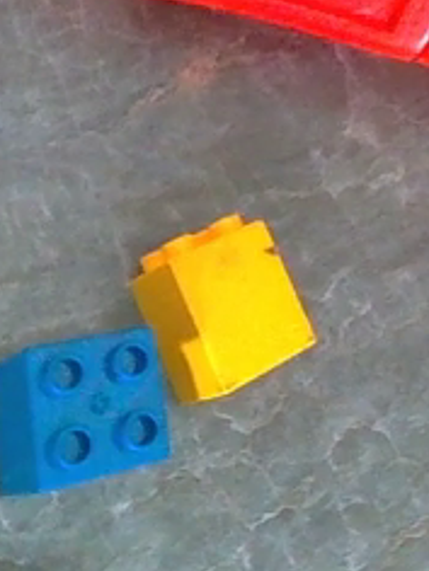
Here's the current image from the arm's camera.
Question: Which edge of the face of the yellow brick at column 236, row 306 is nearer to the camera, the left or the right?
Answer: left

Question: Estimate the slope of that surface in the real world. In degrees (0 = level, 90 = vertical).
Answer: 1 degree

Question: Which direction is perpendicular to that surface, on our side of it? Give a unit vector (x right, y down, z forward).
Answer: (0.39, -0.17, -0.90)

